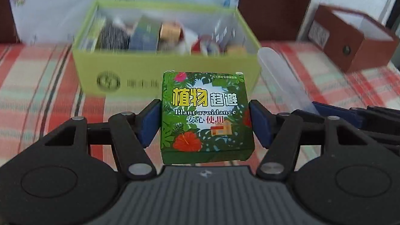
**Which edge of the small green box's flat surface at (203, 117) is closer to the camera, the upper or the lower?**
lower

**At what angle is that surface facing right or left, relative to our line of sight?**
6 degrees right

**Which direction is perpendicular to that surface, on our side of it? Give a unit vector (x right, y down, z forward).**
(0.09, -0.40, -0.91)

